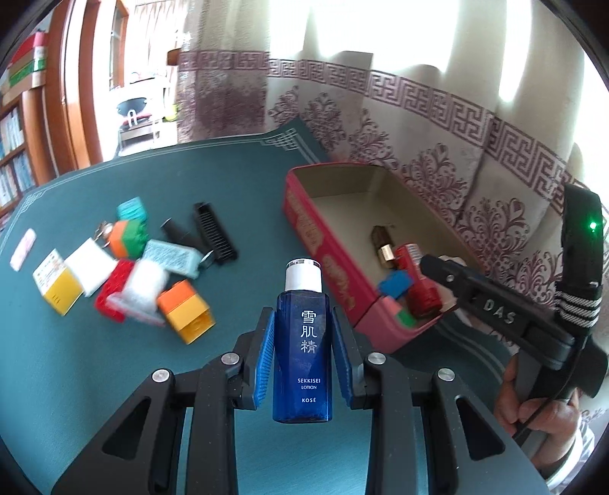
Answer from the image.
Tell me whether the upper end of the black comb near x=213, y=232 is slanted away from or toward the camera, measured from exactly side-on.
away

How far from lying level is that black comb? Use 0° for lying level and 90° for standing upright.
1 degree

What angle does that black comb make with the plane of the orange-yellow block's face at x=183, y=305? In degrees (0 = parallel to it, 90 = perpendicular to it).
1 degree

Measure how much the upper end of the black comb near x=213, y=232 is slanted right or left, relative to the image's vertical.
28 degrees left

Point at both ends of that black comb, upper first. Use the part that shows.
x=198, y=202 and x=230, y=262

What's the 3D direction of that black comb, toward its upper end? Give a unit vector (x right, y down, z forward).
x=-0.57, y=-0.66, z=0.48

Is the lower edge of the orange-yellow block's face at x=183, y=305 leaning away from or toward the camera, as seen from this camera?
toward

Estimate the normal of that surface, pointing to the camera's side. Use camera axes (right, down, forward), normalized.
x=0.19, y=-0.68, z=-0.71

